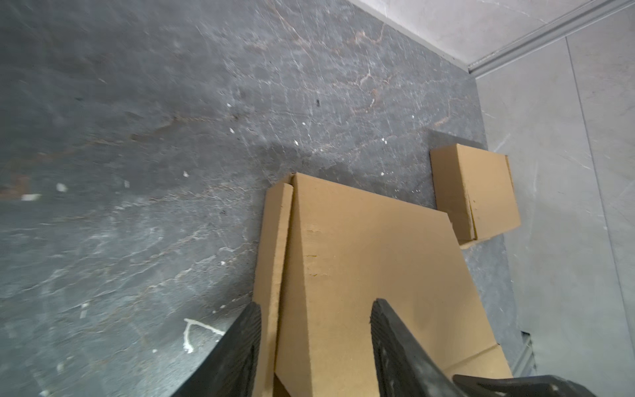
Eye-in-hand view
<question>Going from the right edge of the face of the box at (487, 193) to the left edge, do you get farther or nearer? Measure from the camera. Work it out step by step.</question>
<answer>Normal (right, down, forward): (0.57, -0.14, -0.81)
Result: nearer</answer>
